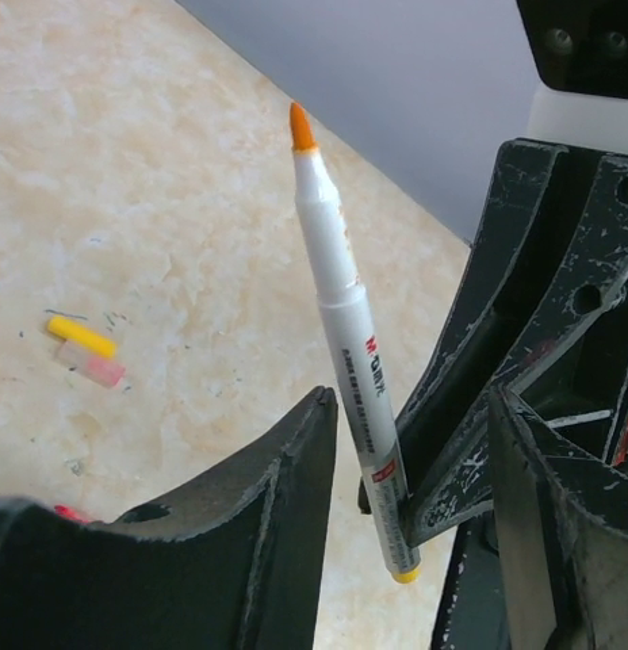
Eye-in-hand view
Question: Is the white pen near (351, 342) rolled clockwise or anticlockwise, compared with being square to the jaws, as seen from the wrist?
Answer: Anticlockwise

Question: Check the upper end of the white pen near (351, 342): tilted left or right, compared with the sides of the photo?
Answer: Left

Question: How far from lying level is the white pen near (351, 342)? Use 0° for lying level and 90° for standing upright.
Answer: 43 degrees

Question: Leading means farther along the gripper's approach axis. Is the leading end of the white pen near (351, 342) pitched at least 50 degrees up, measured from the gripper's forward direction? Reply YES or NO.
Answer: YES

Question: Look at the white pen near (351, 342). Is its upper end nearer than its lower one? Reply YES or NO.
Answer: YES

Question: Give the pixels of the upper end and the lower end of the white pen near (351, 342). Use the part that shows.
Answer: (296, 103) and (408, 582)

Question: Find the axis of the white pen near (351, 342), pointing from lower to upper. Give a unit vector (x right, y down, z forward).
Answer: x=-0.22, y=-0.82, z=-0.53

